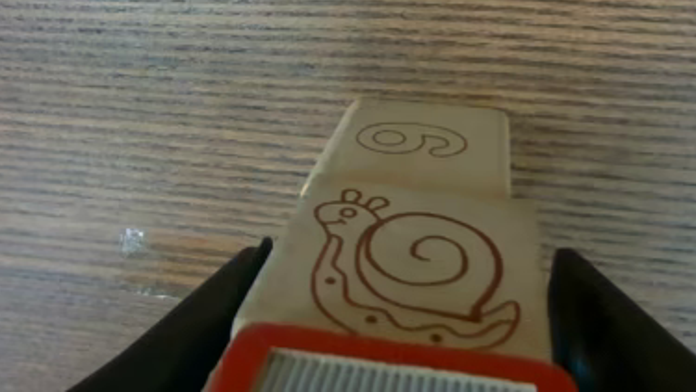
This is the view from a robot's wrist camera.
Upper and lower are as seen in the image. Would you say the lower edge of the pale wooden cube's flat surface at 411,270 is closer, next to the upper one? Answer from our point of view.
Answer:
Yes
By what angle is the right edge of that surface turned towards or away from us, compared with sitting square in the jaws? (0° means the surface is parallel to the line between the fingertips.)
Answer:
2 degrees away
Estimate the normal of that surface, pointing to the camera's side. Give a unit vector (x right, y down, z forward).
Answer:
x=-0.01, y=-0.83, z=-0.56
